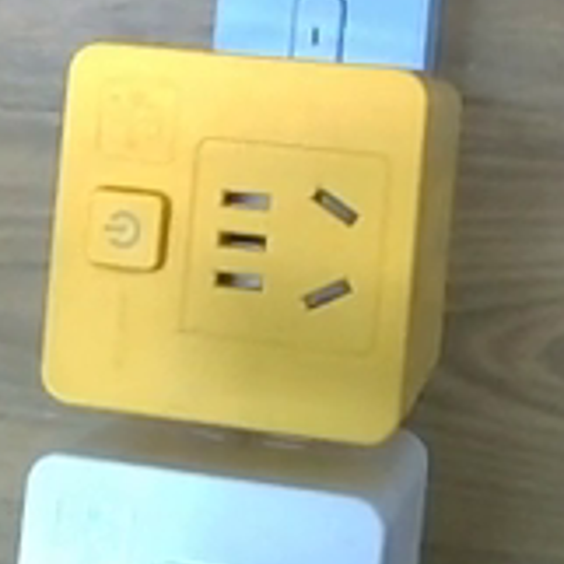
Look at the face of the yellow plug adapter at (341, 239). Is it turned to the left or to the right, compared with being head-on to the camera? left
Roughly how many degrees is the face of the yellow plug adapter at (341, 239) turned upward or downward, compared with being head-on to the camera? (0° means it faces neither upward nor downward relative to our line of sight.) down by 5 degrees
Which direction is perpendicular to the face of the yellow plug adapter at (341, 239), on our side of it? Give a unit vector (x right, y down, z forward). [-0.21, 0.11, -0.97]
